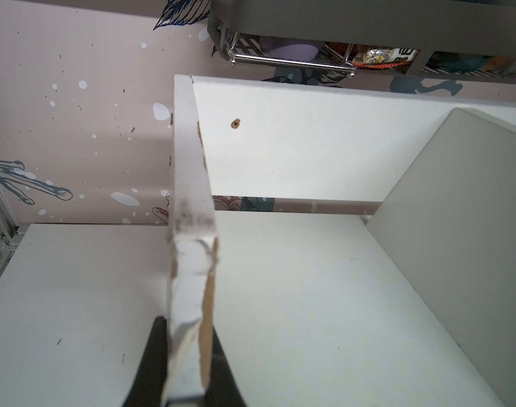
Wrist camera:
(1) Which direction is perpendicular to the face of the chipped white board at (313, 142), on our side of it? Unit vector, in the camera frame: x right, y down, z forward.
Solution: (0.28, 0.66, -0.70)
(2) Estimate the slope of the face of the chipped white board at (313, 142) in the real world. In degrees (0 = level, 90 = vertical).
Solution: 89 degrees.
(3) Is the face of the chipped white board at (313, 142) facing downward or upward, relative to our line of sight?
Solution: Downward.
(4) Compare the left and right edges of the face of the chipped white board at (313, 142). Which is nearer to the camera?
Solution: The left edge.
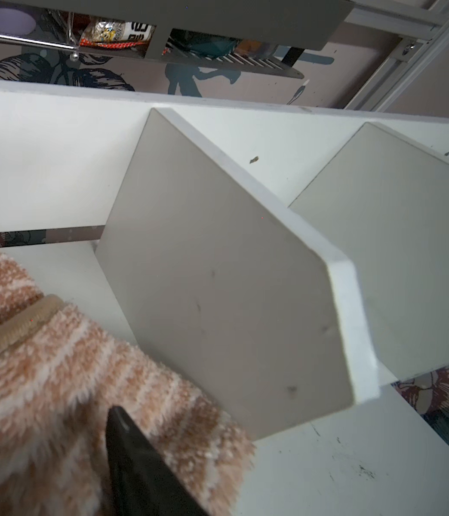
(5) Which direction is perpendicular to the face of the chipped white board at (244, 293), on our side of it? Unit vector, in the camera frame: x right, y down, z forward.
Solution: (-0.65, 0.11, -0.75)
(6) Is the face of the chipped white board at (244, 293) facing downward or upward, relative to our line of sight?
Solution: Downward.
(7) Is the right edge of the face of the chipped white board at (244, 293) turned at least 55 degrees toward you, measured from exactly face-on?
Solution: No.
